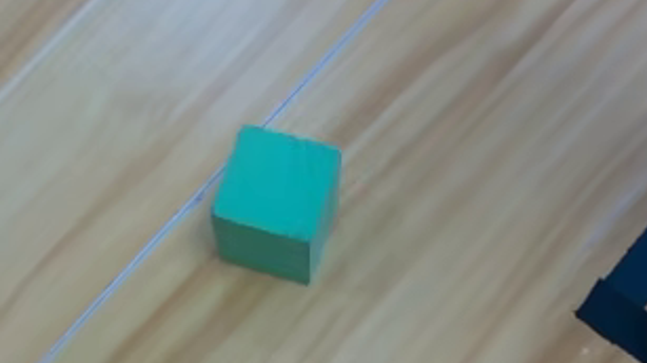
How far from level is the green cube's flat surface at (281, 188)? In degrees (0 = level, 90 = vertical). 1°.
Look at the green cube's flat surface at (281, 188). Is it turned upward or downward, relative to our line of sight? Up.
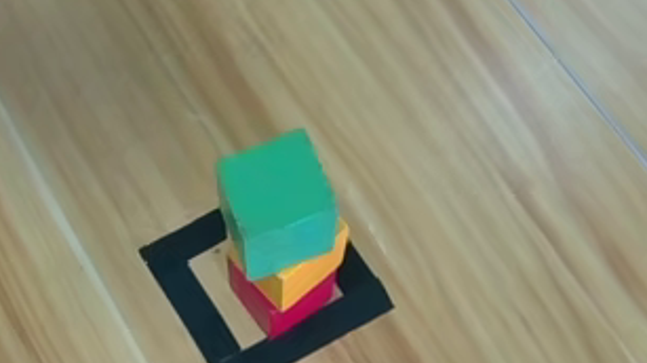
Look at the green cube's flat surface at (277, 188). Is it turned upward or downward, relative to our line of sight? Up.
